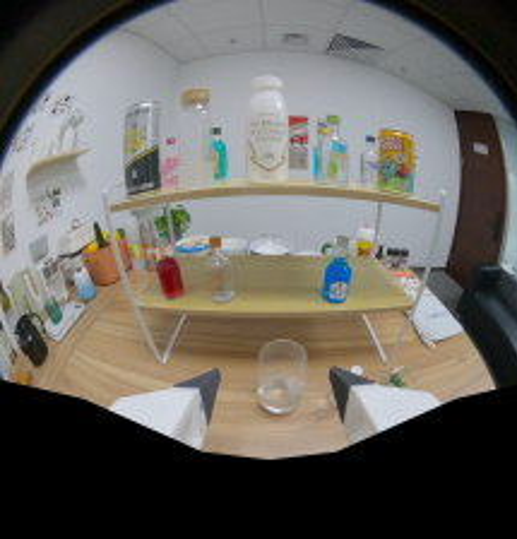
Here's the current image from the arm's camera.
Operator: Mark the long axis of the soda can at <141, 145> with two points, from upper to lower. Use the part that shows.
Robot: <145, 102> and <143, 190>
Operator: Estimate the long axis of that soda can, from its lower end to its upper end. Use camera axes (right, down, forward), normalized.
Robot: x=0.01, y=-0.87, z=-0.49
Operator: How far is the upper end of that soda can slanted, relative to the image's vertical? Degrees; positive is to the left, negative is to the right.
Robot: -1
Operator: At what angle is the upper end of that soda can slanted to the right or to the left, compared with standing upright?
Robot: to the right by 1 degree
